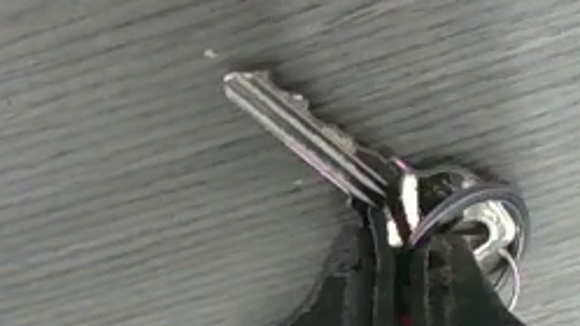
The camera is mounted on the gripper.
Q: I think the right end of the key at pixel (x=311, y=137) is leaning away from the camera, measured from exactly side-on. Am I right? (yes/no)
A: Yes
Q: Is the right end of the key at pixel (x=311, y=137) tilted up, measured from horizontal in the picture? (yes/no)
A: No
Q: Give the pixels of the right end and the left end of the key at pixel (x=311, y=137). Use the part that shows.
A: (x=394, y=199) and (x=227, y=74)
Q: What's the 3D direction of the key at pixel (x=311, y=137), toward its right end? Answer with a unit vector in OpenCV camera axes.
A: x=0.79, y=0.58, z=0.21
